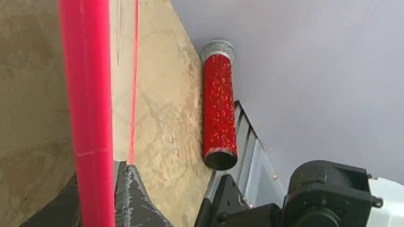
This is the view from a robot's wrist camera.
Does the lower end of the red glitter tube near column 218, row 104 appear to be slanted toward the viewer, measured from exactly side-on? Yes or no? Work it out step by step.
Ends: lower column 219, row 169; upper column 217, row 40
Axis, upper to lower (right, down, forward): x=-0.02, y=0.70, z=-0.71
Result: yes
